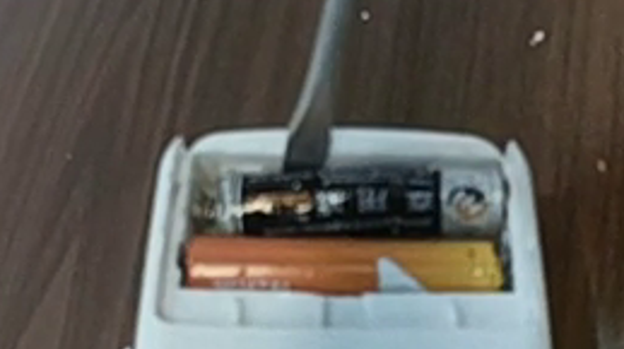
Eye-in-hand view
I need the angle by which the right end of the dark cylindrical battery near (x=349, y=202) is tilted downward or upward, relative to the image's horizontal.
Up by 1 degree

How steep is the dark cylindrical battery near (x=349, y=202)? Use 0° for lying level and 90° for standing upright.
31 degrees

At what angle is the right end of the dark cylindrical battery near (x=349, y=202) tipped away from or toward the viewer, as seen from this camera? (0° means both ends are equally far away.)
0 degrees

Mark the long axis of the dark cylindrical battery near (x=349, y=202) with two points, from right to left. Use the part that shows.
(x=505, y=199) and (x=193, y=204)

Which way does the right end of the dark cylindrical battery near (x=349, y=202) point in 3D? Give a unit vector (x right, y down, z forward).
[1.00, -0.01, -0.05]

